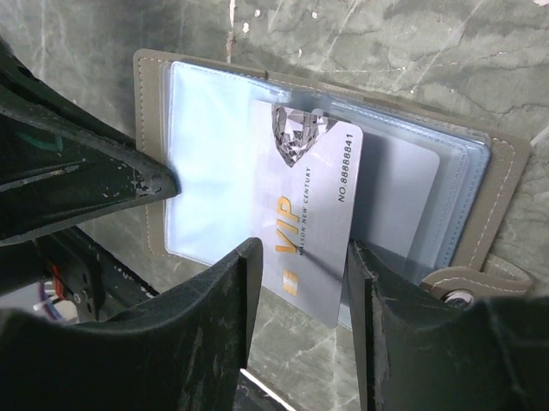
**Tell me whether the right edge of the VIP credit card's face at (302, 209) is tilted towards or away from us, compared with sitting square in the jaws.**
towards us

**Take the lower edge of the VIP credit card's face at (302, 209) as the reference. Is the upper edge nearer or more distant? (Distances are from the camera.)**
nearer

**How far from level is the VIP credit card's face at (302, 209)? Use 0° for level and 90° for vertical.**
3 degrees

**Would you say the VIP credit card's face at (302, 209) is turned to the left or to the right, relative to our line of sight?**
to the left

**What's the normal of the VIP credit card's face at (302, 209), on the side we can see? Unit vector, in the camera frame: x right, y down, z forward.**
[-0.69, 0.27, -0.67]

